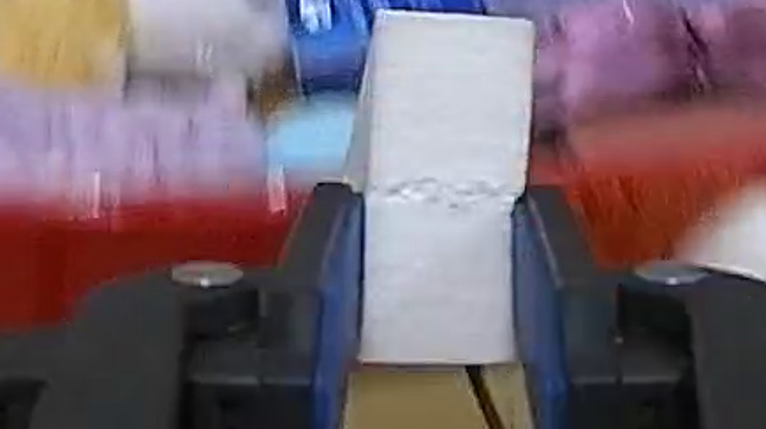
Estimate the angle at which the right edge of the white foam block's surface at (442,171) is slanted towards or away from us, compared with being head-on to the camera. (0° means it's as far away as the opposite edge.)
Away from us by 5°.
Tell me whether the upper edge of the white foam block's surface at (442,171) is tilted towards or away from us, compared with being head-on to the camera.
Away from us.
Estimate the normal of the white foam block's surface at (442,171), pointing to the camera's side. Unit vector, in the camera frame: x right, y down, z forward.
[0.04, -0.39, -0.92]
